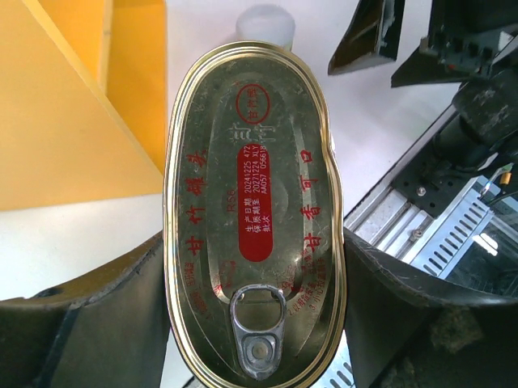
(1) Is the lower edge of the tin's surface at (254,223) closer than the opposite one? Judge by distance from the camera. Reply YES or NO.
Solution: YES
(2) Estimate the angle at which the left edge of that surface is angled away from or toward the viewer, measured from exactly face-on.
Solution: 2° toward the viewer
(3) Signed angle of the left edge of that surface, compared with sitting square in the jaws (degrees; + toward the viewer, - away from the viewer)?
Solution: 3
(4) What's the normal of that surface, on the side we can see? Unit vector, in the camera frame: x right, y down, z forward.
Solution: [0.05, -0.25, -0.97]
